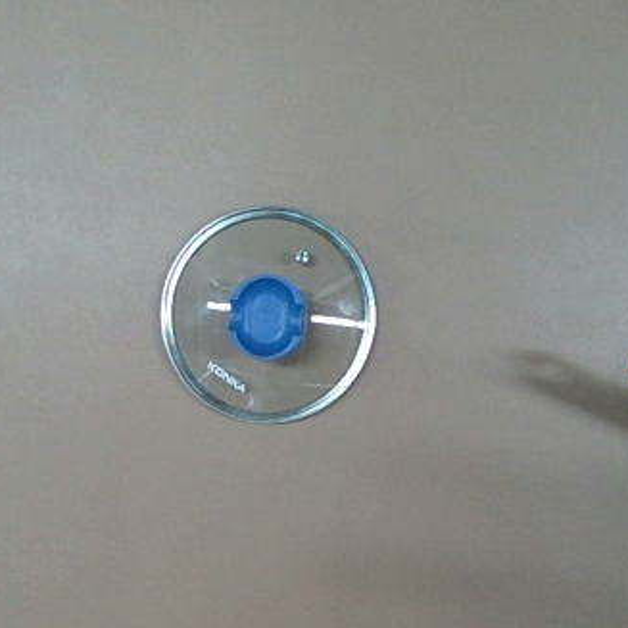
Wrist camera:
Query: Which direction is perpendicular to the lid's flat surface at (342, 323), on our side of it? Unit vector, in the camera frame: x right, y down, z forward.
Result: x=0.04, y=-0.02, z=-1.00
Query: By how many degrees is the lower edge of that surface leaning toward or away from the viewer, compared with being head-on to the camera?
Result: 1 deg toward.
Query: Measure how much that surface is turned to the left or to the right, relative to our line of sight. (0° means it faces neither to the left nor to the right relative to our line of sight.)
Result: 4 deg right.
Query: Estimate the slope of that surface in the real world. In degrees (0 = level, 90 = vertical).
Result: 0 deg.
